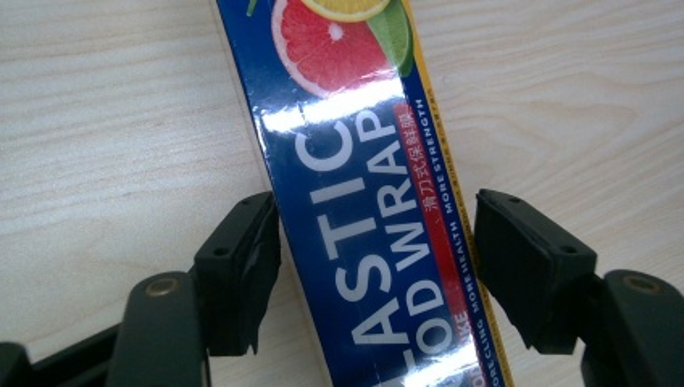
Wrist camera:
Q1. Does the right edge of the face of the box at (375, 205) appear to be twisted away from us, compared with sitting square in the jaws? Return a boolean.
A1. true

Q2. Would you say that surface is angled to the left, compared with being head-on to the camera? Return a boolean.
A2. false

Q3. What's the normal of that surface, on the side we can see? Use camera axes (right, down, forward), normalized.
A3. [0.18, -0.04, -0.98]

